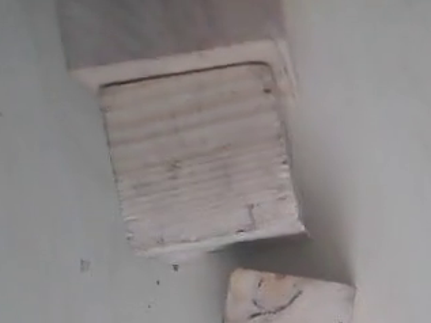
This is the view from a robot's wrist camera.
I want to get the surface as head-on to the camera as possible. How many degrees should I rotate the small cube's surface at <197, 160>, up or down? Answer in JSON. {"turn": "down", "degrees": 13}
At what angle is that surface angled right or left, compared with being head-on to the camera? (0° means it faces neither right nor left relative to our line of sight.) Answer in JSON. {"direction": "left", "degrees": 14}
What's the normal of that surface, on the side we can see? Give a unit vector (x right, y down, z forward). (-0.21, -0.22, -0.95)
